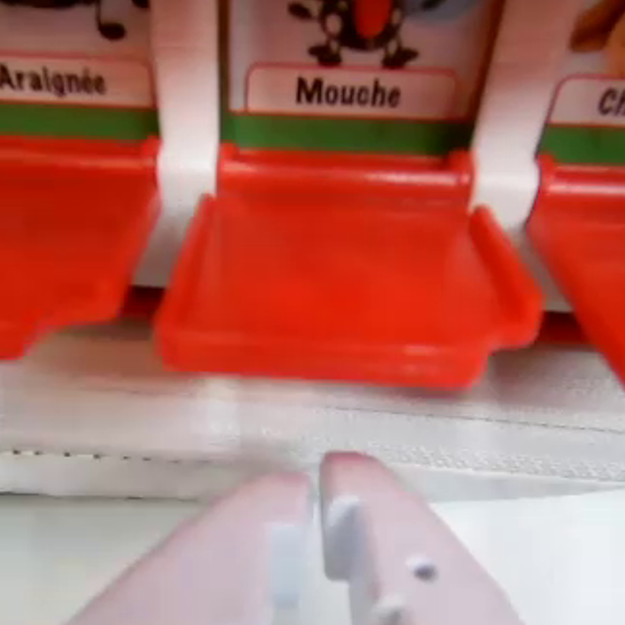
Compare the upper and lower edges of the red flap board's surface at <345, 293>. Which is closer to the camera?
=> lower
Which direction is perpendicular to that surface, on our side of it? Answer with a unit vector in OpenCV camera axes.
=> [0.06, -0.89, -0.46]
